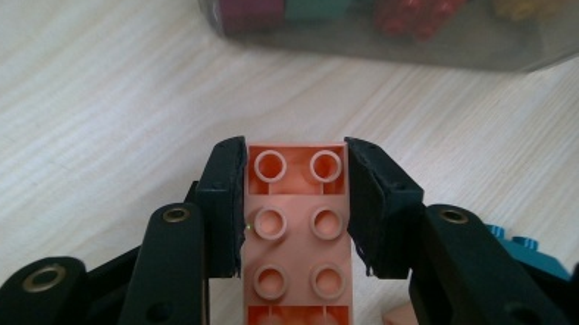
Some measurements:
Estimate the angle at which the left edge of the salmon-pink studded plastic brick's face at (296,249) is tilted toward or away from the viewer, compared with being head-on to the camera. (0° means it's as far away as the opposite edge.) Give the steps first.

Normal (right, down, forward): (0.08, -0.14, -0.99)
Result: 6° toward

